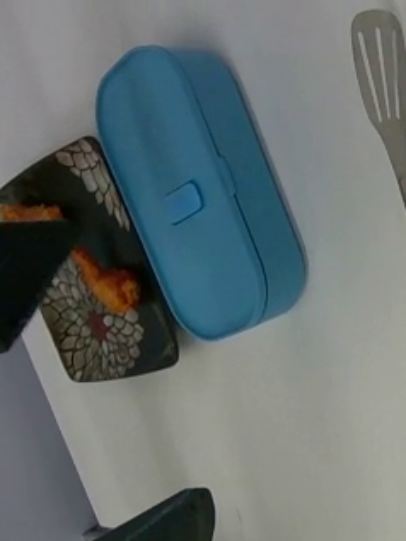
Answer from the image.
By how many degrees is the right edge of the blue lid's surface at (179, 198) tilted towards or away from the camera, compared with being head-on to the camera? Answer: 51° towards
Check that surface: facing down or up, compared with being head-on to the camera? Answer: Down
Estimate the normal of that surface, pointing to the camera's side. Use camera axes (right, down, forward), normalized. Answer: x=-0.75, y=0.22, z=-0.62
